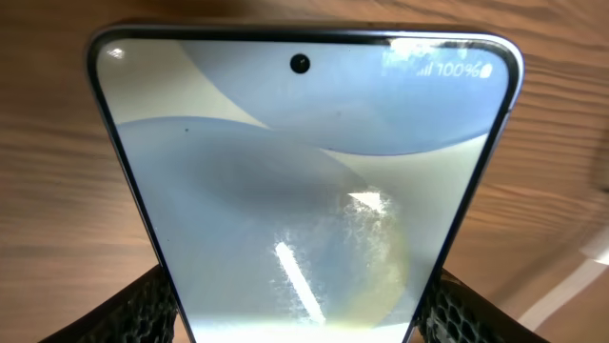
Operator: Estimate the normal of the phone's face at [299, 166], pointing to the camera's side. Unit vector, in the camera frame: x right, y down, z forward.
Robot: x=-0.02, y=0.53, z=-0.85
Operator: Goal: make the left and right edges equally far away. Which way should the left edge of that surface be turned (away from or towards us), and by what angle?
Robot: turn it towards us by 2 degrees
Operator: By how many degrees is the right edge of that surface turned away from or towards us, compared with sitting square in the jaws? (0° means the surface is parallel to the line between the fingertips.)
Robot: towards us by 1 degree
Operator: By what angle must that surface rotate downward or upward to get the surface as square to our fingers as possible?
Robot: turn it upward by 6 degrees
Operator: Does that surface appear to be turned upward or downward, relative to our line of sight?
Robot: downward
